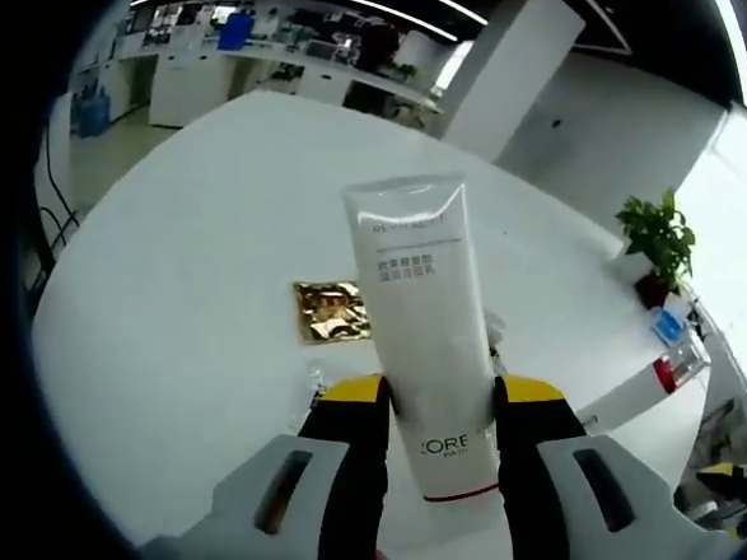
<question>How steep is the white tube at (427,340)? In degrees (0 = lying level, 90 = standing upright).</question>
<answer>39°</answer>
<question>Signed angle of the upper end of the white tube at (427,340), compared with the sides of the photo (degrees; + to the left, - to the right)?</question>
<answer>10</answer>
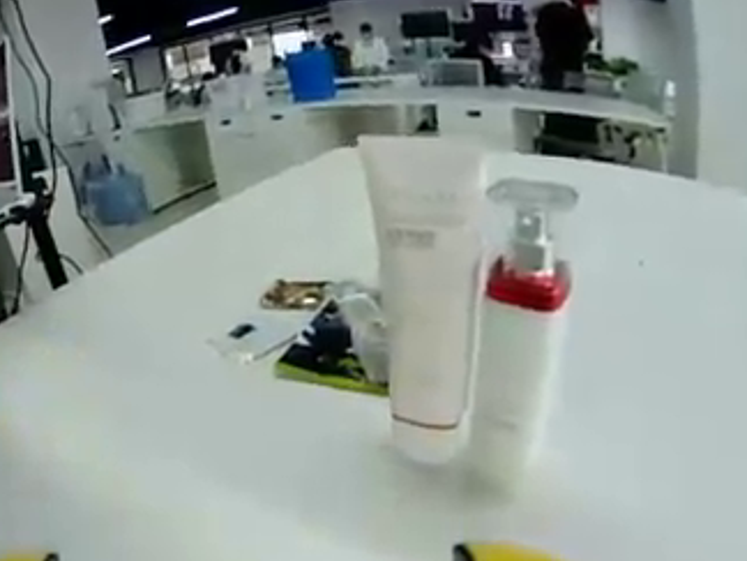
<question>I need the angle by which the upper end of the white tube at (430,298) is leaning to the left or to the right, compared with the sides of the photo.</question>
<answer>0°</answer>
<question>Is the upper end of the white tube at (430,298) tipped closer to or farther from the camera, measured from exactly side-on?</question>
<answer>closer</answer>
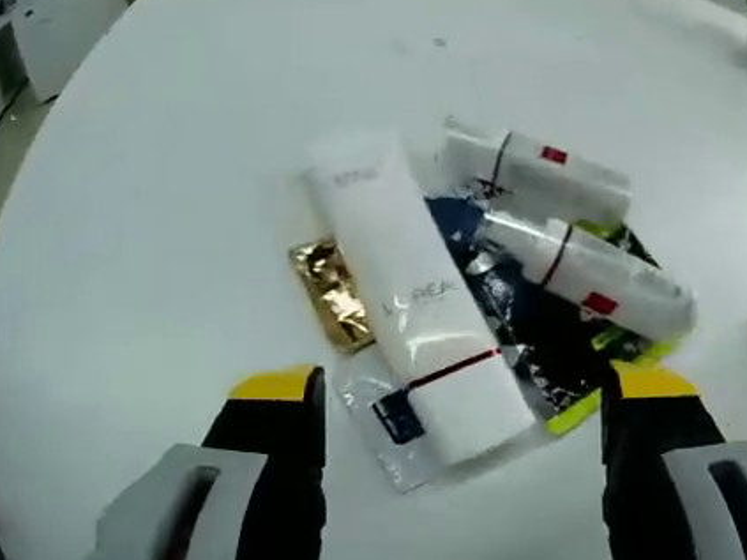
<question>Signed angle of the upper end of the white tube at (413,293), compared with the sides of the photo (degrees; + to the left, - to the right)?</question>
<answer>25</answer>
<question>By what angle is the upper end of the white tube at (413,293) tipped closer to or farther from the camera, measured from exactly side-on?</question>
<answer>32° farther</answer>
